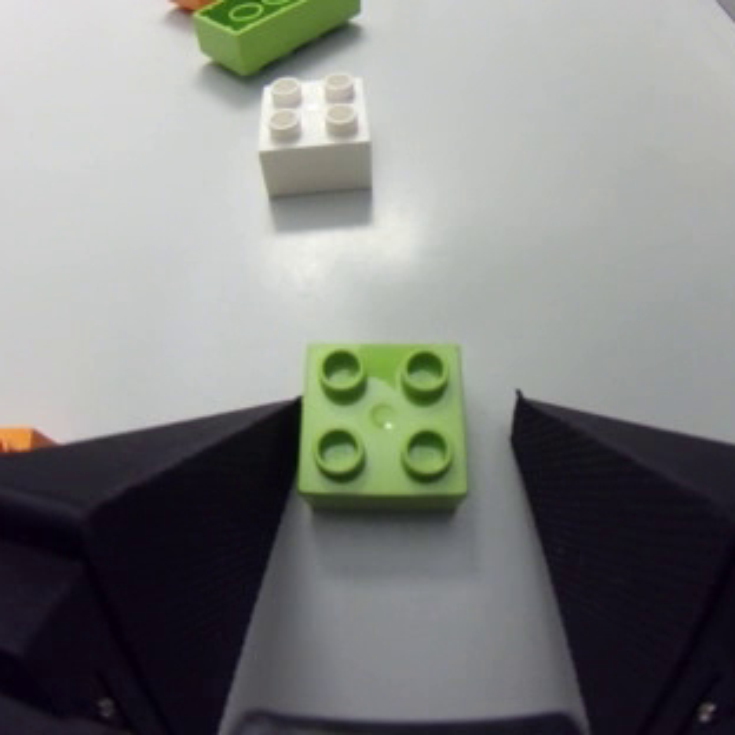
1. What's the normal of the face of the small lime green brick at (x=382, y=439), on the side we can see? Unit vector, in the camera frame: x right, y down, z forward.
[-0.04, -0.40, -0.91]
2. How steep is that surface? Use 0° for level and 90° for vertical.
1 degree
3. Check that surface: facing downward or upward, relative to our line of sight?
upward
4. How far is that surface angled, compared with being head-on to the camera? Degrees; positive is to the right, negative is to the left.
-1
